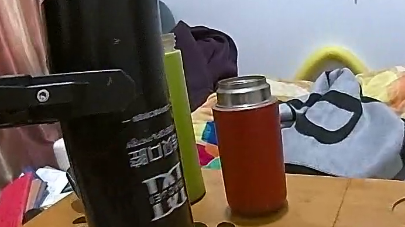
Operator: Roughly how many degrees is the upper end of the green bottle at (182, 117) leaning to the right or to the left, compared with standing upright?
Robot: 0°
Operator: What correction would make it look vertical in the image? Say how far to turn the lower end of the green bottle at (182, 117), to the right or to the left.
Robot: turn it 9° left
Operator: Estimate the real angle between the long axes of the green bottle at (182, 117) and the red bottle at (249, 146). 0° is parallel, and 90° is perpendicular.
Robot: 1°
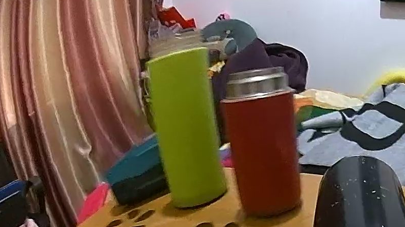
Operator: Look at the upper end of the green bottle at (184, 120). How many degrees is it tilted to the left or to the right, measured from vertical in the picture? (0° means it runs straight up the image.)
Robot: 8° left
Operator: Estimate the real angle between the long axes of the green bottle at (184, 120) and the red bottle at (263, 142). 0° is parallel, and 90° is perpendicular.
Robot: 2°
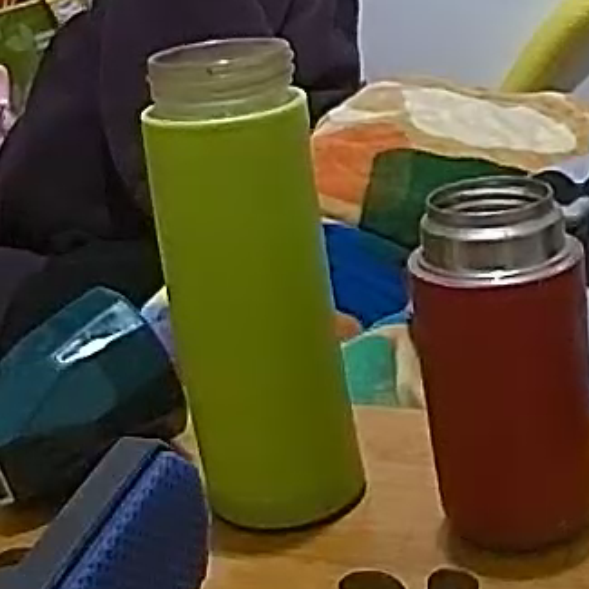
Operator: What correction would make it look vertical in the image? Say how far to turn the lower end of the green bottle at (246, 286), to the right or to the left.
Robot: turn it 10° left
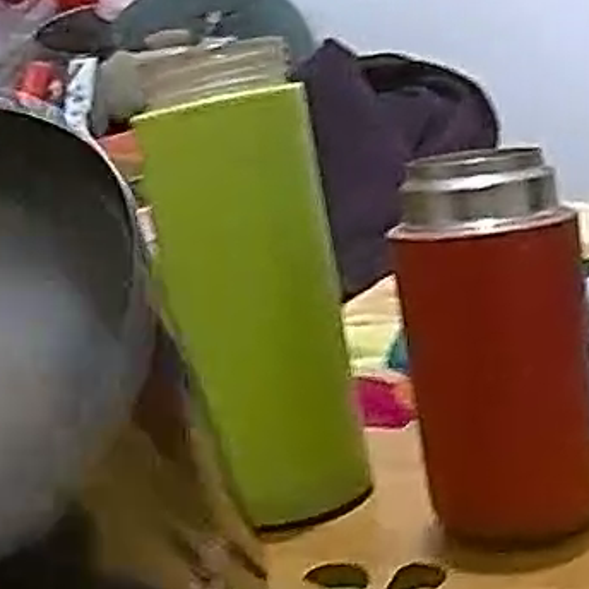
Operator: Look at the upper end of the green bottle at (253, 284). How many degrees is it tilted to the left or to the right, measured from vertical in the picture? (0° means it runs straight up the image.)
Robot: 10° left
